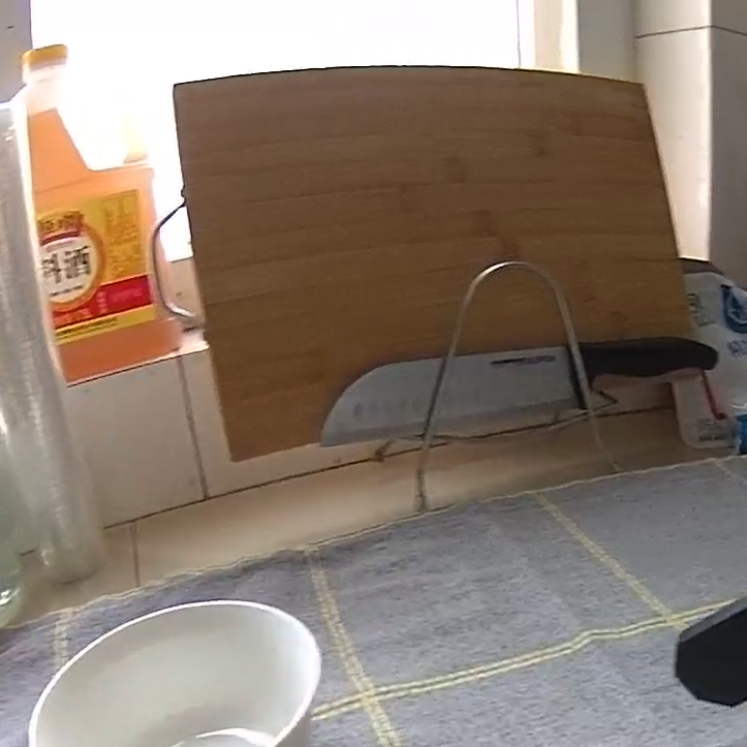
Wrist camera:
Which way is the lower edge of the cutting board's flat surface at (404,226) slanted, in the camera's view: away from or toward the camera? toward
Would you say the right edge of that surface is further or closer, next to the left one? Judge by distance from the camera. further
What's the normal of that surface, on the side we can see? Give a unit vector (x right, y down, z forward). [0.31, -0.11, -0.94]
